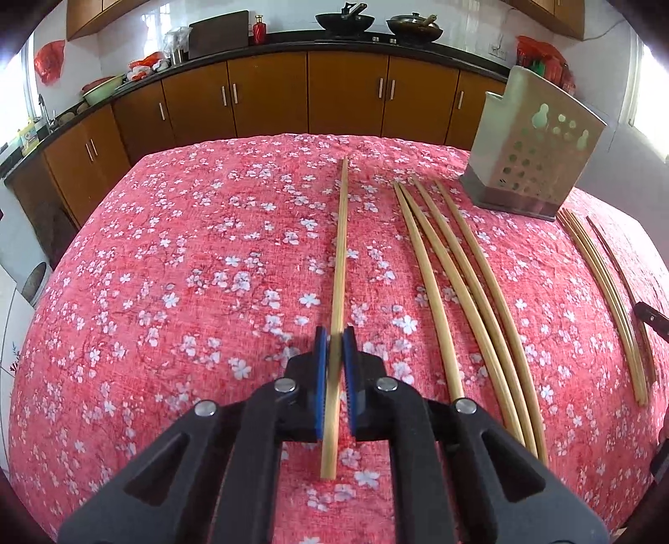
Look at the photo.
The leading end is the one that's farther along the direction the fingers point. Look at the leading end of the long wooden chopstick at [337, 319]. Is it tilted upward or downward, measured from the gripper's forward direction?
upward
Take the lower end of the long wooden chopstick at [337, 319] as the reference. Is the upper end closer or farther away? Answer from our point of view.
farther away
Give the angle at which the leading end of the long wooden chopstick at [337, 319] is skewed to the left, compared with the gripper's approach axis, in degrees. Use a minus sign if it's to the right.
-4
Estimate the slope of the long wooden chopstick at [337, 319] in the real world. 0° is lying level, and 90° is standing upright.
1 degree
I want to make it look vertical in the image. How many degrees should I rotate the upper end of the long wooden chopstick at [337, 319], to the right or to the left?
turn it 3 degrees to the left
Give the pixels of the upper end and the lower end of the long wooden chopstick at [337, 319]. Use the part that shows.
[345, 157] and [328, 479]
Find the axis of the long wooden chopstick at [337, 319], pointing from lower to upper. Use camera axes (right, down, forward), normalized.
x=0.05, y=-0.77, z=0.63
